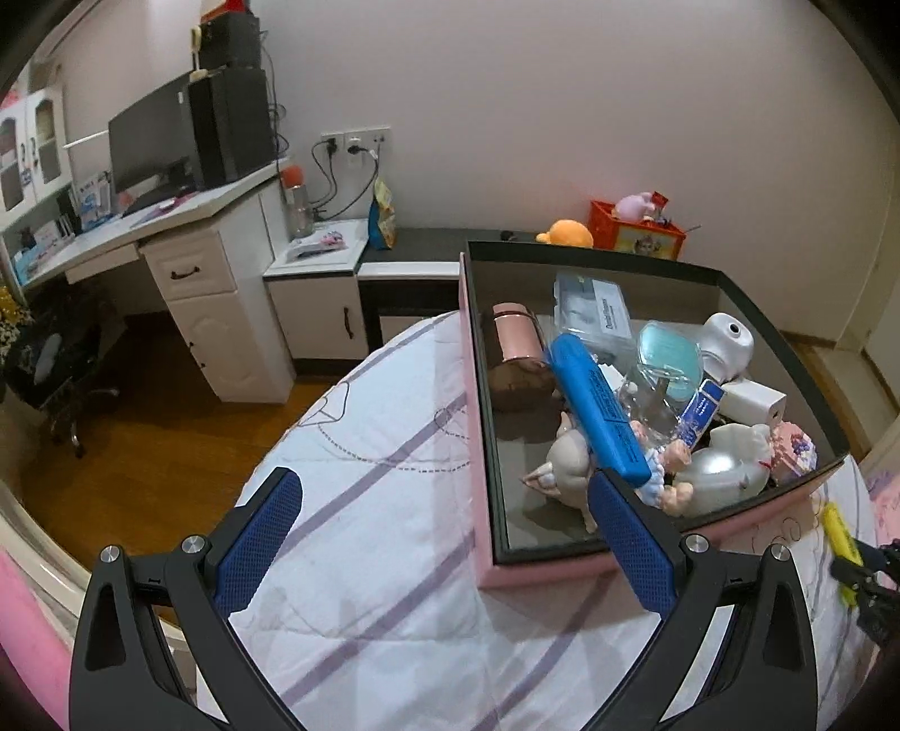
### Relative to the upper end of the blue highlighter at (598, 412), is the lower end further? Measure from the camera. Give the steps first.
Ends: lower (636, 489); upper (555, 338)
Axis, upper to lower (right, down, forward): (0.09, 0.59, -0.80)
Result: Nope

